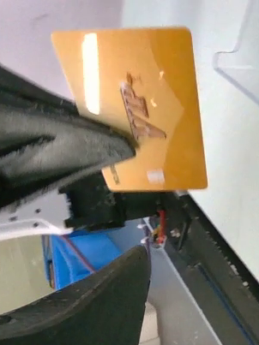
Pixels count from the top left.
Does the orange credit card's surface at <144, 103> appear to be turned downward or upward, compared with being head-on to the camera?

down

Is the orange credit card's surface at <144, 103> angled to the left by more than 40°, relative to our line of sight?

no

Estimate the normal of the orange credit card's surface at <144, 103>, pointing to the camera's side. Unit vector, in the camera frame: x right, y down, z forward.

x=-0.29, y=0.59, z=-0.75

